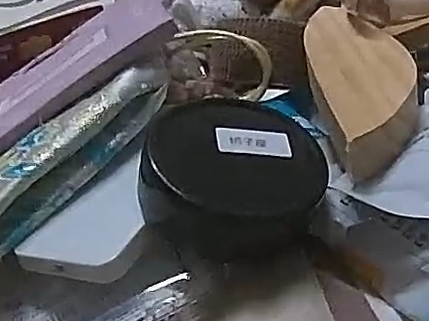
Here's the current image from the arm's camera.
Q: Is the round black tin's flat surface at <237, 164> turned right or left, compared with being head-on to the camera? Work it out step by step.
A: Normal (right, down, forward): (0.17, -0.73, -0.66)
Result: right
